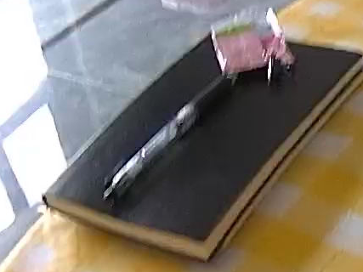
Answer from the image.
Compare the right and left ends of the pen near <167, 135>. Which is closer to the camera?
Left.

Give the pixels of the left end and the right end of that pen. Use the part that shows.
<104, 199> and <234, 74>

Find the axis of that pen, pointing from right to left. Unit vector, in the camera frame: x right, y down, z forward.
(-0.64, 0.56, -0.53)

